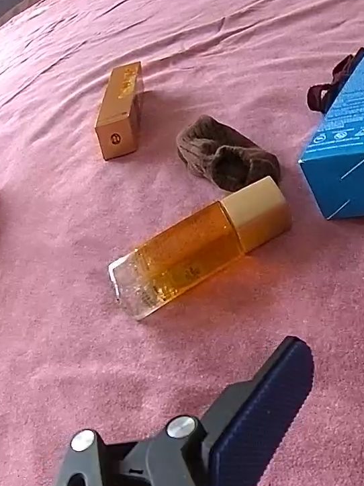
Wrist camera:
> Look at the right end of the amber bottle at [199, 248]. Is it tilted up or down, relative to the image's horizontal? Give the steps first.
Ends: right [285, 198]; left [117, 301]
Result: Up
